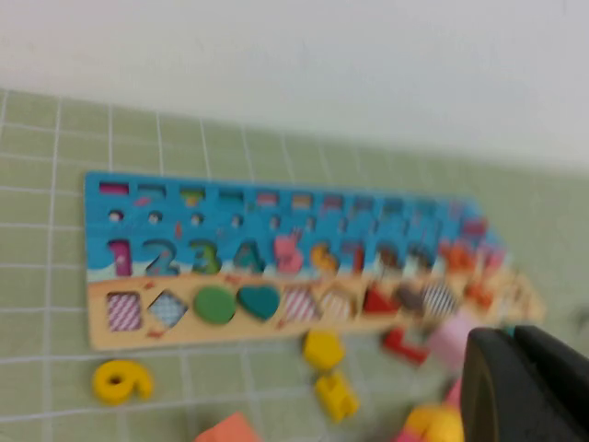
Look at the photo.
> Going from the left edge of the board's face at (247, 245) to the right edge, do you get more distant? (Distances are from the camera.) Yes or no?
Yes
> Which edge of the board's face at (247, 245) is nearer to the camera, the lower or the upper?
Lower
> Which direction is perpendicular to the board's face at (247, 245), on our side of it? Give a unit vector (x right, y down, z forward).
(0.36, -0.65, -0.67)
